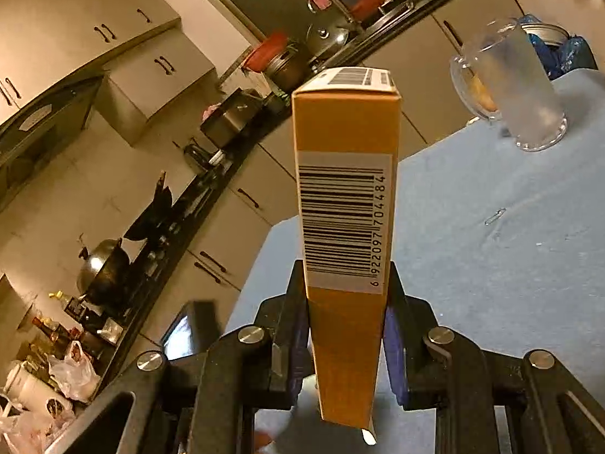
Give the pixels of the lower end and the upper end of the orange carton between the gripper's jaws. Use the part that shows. [347, 433] and [343, 67]
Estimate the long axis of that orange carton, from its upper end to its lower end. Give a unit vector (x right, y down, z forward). (0.07, 0.84, 0.53)
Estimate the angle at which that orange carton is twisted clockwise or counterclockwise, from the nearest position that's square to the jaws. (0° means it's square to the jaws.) 1° counterclockwise.
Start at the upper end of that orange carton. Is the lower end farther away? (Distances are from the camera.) Yes.
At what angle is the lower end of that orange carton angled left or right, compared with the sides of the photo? 1° right.
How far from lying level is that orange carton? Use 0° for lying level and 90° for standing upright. 51°.
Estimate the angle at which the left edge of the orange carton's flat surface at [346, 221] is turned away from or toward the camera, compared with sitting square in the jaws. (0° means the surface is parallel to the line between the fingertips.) 7° away from the camera.
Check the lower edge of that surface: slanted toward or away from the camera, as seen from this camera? Away from the camera.
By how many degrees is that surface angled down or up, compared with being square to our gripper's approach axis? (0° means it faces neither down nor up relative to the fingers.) 11° down.
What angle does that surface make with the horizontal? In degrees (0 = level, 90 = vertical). 82°.
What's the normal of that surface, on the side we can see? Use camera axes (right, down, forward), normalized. (-0.23, 0.54, -0.81)
